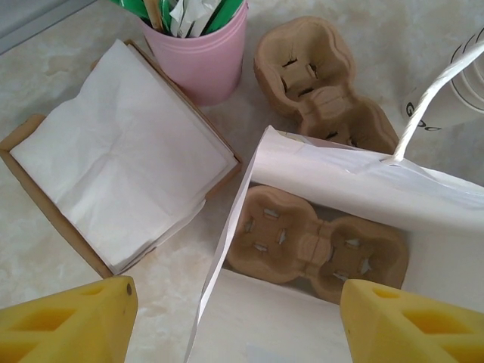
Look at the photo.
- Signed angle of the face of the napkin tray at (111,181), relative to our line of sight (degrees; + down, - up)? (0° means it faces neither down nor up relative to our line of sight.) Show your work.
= Normal (right, down, forward): x=-0.07, y=-0.03, z=-1.00
Result: -2
